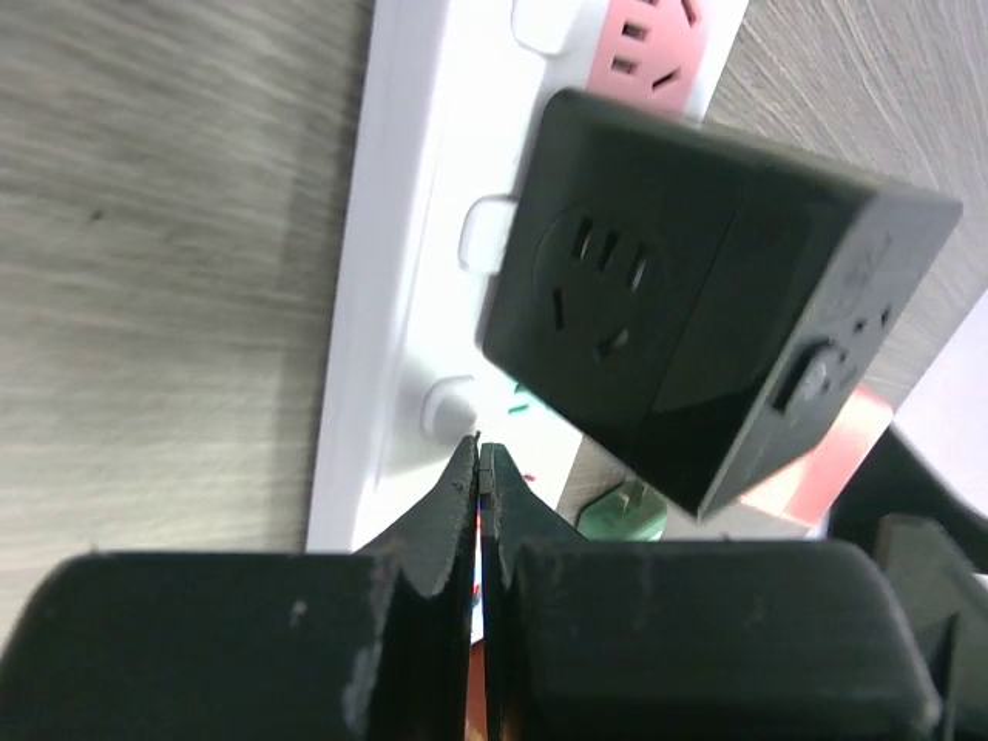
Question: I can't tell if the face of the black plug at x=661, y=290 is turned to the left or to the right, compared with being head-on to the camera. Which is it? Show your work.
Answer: Normal (right, down, forward): (-0.75, 0.14, -0.65)
Result: Left.

